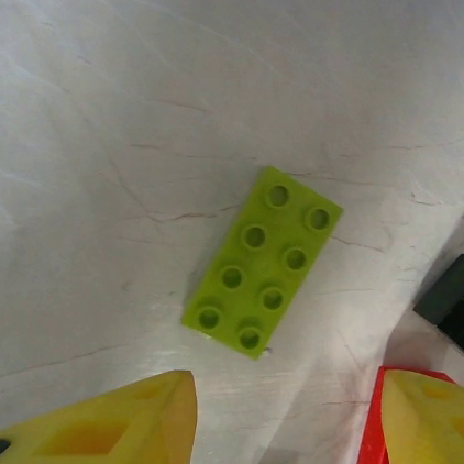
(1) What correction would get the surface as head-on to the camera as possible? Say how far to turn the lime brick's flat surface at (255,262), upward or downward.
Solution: Turn it 11° upward.
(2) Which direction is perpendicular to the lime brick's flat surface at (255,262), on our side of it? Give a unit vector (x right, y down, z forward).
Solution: [0.02, 0.12, -0.99]
